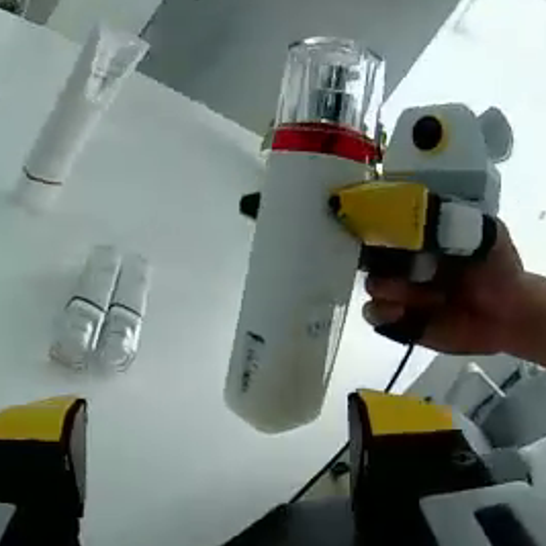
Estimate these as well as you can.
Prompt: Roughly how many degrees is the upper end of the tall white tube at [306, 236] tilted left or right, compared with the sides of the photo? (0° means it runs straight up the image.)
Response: 10 degrees right

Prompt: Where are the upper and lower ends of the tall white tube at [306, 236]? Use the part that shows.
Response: [334, 39] and [264, 431]

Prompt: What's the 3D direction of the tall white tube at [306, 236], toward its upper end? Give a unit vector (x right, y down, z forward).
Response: x=0.18, y=-0.98, z=-0.11

